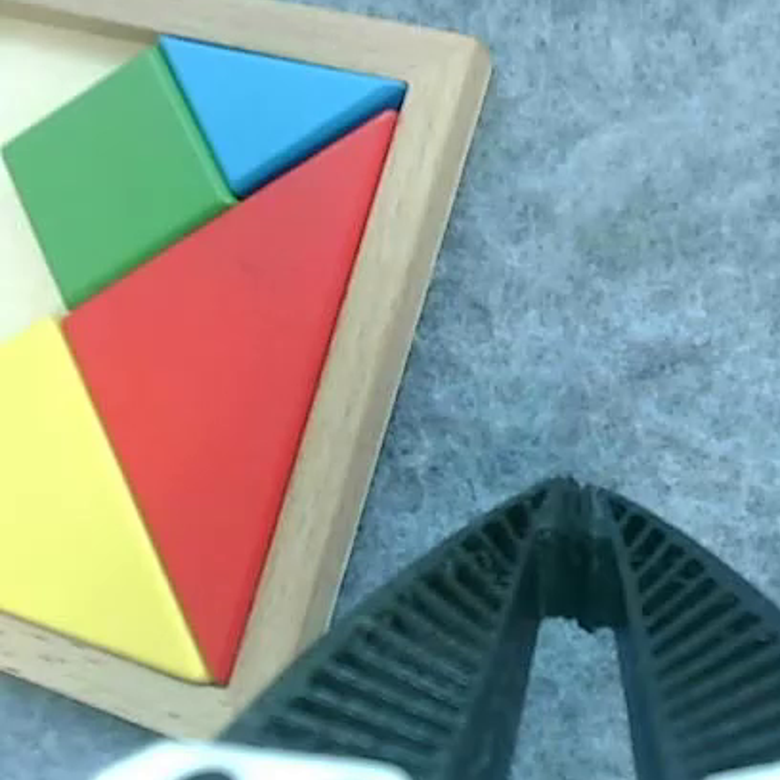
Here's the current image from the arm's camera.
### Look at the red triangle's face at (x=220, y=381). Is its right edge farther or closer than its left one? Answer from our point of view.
Closer

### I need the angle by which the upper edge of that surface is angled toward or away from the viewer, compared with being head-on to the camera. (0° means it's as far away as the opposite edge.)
Away from the viewer by 7 degrees

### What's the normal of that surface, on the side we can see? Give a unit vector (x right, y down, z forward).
(-0.40, -0.09, -0.91)

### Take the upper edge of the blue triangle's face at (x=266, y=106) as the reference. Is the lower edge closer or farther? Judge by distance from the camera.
Closer

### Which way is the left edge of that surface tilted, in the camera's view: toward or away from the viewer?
Away from the viewer

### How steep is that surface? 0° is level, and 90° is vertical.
2 degrees

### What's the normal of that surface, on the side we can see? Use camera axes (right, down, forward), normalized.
(-0.41, -0.12, -0.91)

